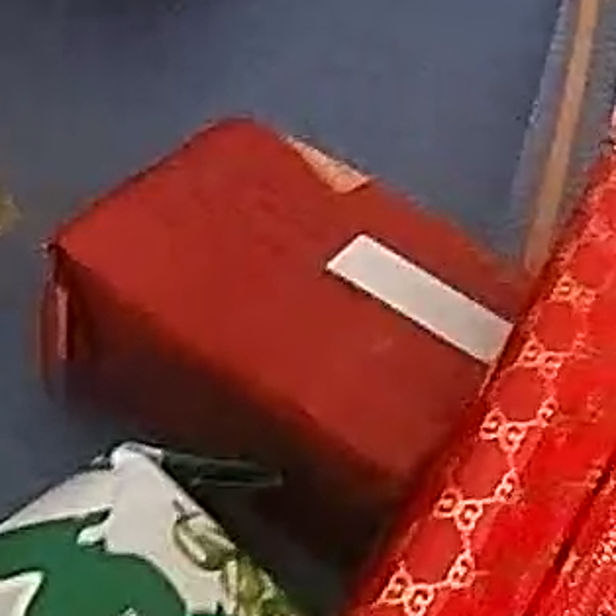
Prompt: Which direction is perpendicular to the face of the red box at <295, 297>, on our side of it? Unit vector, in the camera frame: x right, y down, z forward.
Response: (0.06, -0.65, -0.76)

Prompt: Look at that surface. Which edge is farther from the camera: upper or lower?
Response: Upper

